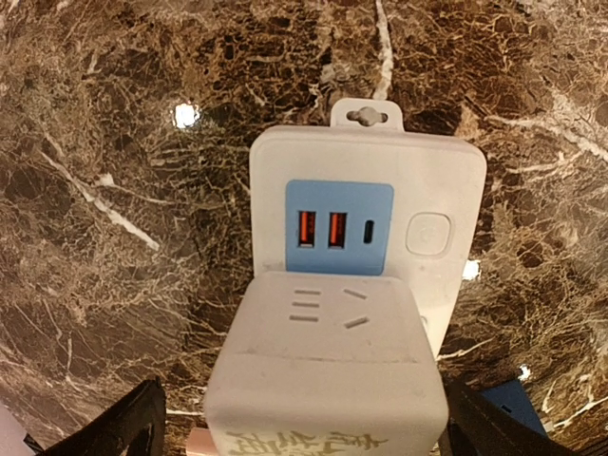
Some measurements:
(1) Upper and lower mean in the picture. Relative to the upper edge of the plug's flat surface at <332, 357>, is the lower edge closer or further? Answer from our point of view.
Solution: closer
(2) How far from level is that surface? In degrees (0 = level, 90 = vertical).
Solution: 89 deg
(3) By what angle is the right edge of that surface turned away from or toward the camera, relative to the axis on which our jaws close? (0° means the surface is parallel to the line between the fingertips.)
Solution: 2 deg away
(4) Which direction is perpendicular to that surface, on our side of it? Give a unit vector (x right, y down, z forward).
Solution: x=0.01, y=-0.92, z=-0.40
